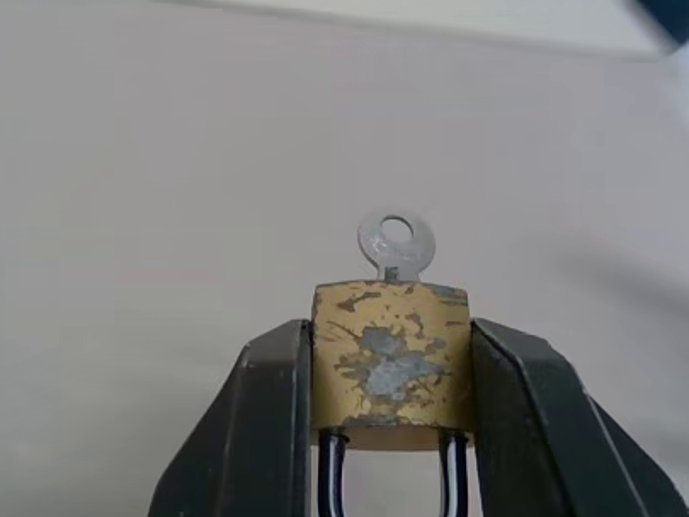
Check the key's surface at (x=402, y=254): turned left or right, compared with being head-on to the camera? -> right
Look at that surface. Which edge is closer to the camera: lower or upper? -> lower
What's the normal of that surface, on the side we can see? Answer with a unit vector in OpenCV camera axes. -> (0.20, -0.58, -0.79)
